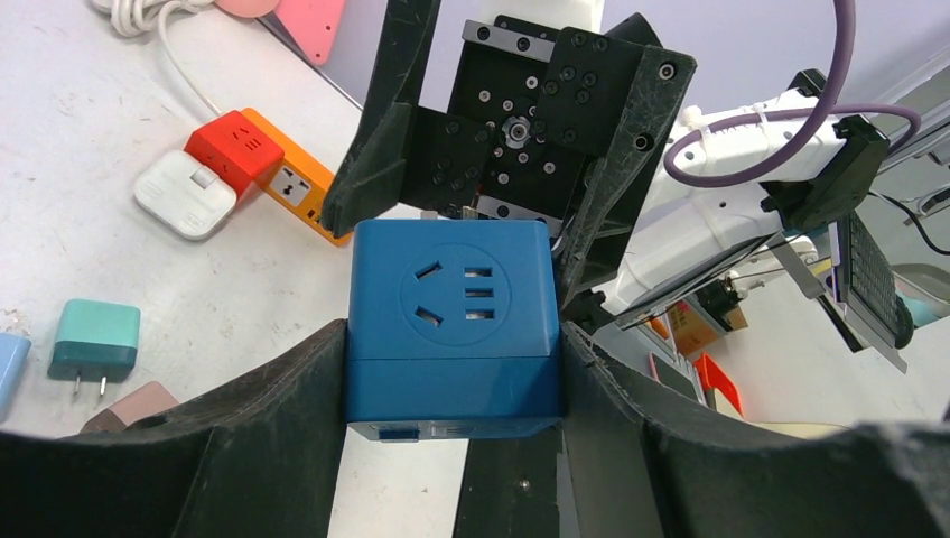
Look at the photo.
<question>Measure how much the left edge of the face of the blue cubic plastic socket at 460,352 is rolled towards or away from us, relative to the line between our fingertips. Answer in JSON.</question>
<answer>{"direction": "towards", "degrees": 4}</answer>
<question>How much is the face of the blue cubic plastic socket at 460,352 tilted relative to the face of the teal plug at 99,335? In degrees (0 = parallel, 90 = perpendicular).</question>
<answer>47 degrees</answer>
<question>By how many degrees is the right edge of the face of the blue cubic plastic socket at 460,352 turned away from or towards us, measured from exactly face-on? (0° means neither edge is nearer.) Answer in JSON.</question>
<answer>{"direction": "away", "degrees": 3}</answer>
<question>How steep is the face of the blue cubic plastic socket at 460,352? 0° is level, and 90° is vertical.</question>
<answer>46 degrees</answer>
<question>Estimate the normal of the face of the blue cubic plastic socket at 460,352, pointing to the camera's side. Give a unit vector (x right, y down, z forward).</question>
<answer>[0.07, -0.26, -0.96]</answer>
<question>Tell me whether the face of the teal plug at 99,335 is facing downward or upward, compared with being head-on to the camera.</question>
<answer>up</answer>
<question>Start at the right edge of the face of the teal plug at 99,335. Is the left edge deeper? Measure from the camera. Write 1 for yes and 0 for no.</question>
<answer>0</answer>
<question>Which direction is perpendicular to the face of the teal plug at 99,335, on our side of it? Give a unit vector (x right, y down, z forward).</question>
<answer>[0.64, -0.58, -0.50]</answer>
